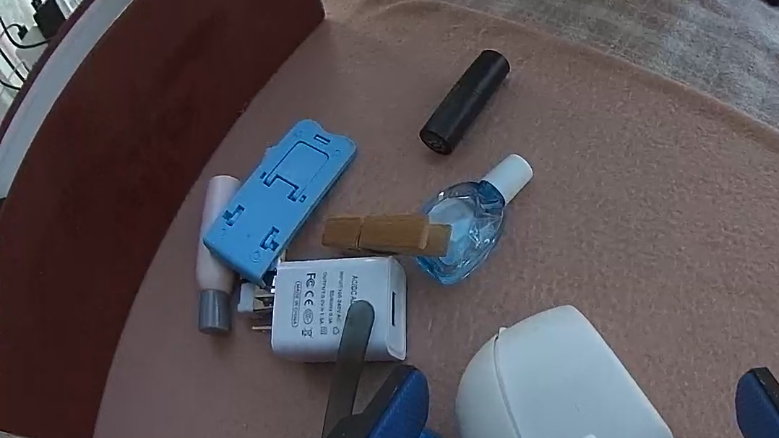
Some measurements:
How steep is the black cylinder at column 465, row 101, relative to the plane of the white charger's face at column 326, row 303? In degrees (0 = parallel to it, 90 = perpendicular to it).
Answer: 2 degrees
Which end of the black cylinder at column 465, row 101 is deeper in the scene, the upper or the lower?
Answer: the upper end
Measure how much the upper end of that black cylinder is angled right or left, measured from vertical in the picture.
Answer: right by 36 degrees
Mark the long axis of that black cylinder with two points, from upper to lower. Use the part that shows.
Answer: column 501, row 54 and column 431, row 150
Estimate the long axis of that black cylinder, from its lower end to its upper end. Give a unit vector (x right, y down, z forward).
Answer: (0.52, -0.83, 0.20)
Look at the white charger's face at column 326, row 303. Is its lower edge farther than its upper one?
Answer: no
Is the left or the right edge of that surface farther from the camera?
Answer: the left edge
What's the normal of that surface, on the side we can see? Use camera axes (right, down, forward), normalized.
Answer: (-0.29, -0.42, -0.86)
